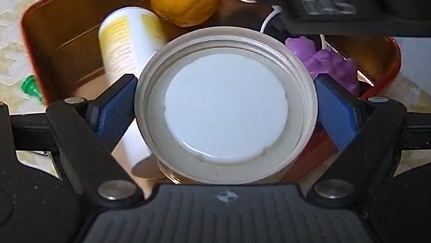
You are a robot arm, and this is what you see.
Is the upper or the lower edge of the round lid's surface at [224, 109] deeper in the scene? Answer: upper
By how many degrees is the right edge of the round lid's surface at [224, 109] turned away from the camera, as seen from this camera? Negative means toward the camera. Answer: -3
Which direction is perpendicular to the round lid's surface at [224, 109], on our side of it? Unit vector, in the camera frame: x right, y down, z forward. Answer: (-0.06, -0.36, -0.93)
